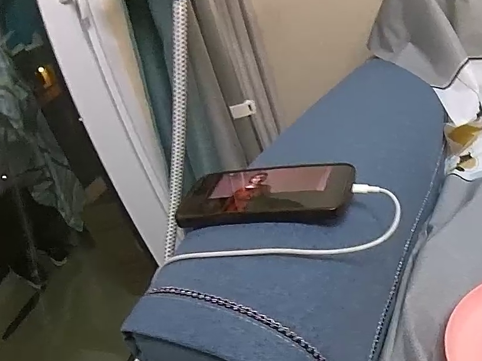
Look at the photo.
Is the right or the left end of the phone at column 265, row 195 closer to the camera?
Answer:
Right.
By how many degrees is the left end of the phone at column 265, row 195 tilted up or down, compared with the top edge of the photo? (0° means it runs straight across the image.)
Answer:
Down by 4 deg.
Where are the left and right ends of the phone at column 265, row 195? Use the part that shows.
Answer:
column 175, row 204 and column 356, row 191
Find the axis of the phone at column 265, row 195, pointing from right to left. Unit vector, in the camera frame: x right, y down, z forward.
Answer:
(-0.92, 0.06, 0.39)
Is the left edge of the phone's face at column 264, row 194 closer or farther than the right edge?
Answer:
Farther.
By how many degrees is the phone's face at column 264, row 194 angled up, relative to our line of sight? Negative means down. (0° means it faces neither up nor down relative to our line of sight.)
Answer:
58
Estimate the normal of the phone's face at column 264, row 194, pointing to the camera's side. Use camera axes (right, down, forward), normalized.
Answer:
(-0.26, -0.84, -0.48)
